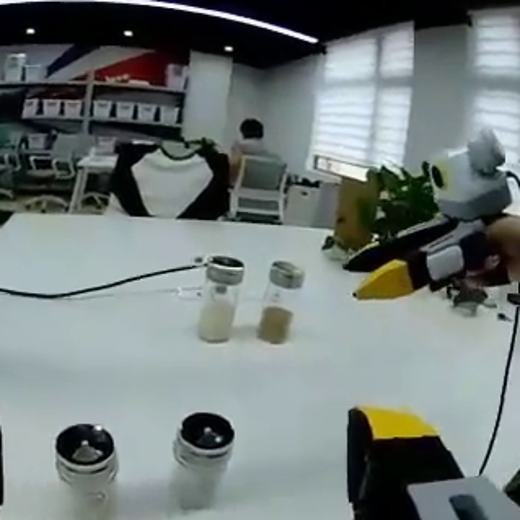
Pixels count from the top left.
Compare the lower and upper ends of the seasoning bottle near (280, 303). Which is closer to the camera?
upper
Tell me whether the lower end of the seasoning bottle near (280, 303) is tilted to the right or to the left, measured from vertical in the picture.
left
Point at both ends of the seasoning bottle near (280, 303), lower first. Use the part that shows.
(270, 342) and (289, 262)
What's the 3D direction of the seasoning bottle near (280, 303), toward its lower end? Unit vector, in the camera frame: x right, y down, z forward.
[-0.17, 0.94, 0.30]
